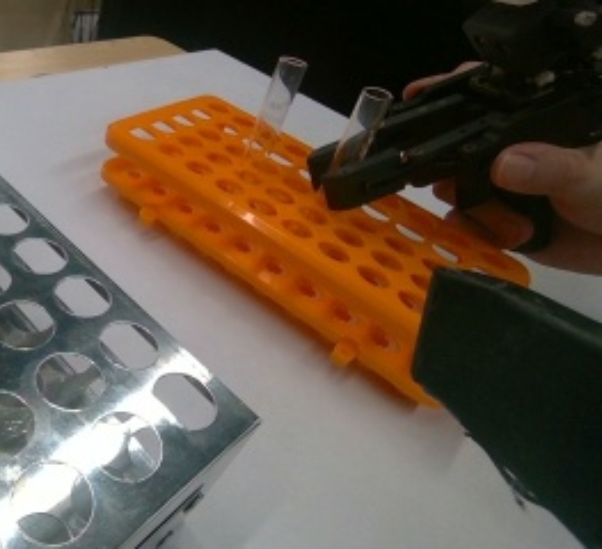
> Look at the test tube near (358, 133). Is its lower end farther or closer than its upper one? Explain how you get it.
Ends: lower (335, 174); upper (383, 89)
Axis, upper to lower (right, down, forward): x=-0.38, y=0.65, z=0.66
Result: Farther
